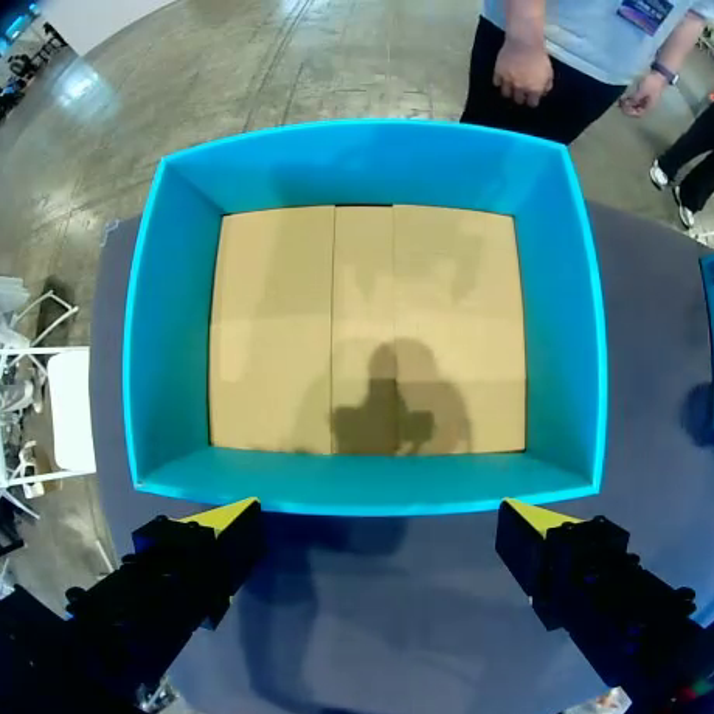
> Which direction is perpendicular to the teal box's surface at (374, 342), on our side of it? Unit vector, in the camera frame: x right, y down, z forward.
[-0.07, -0.07, -1.00]
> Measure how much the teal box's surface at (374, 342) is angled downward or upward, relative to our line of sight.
7° up
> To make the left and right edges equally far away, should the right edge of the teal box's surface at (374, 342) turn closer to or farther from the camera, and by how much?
turn it 1° farther from the camera
